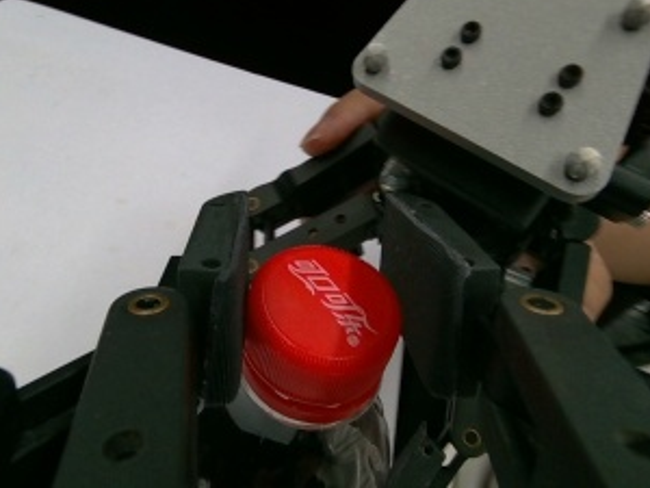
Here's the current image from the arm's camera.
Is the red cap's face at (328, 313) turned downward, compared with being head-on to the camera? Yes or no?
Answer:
No
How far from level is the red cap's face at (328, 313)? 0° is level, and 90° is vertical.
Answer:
6°
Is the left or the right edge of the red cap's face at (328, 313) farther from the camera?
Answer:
The right edge
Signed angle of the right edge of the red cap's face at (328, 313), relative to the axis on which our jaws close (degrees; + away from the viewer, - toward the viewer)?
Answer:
7
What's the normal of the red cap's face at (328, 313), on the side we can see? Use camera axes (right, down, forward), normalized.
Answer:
(0.18, -0.66, -0.73)
